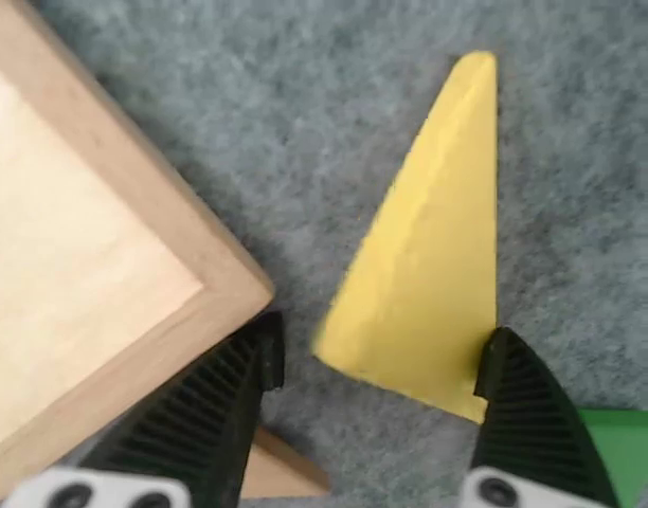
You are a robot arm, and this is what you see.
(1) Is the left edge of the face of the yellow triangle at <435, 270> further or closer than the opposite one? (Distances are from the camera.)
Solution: Closer.
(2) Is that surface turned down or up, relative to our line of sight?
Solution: Down.
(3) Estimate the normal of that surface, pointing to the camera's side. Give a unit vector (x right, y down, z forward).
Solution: (0.34, 0.36, -0.87)
